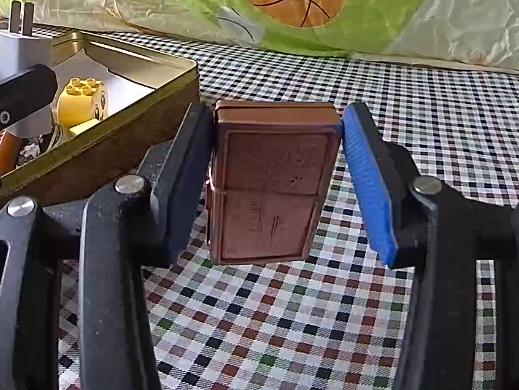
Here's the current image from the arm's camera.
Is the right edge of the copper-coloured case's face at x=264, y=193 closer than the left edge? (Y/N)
N

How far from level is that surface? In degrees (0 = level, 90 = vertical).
87°.

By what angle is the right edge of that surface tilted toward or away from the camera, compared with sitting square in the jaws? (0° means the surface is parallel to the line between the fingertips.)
8° away from the camera.

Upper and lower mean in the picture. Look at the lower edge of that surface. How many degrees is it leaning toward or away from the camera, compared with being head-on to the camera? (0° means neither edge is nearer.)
40° away from the camera.

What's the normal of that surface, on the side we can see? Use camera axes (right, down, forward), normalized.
[0.10, 0.64, -0.76]

